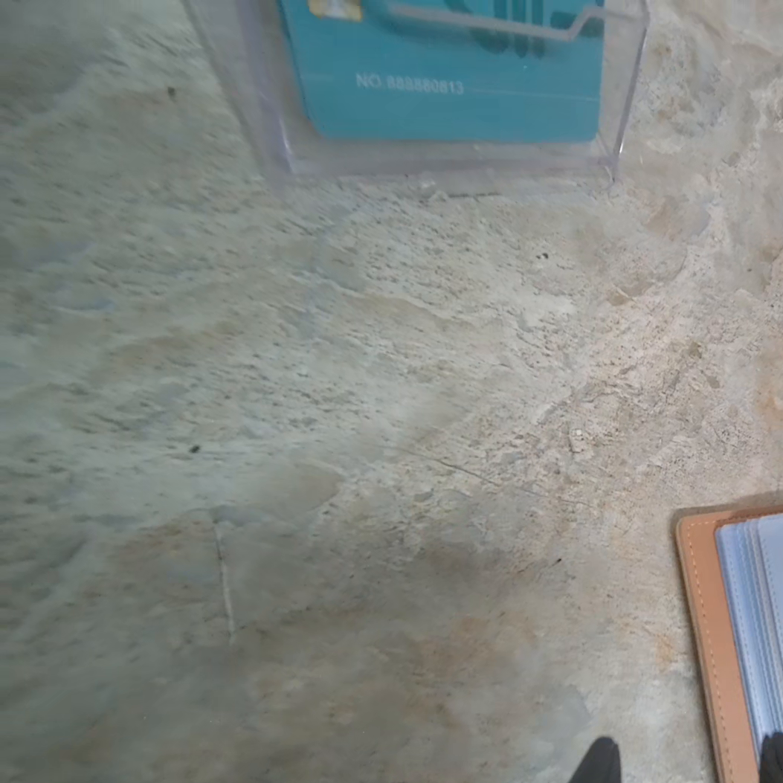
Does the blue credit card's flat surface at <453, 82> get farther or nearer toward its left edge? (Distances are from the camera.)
nearer
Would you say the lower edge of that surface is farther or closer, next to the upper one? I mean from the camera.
farther
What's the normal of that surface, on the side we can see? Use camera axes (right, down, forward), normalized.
(0.33, 0.53, -0.78)
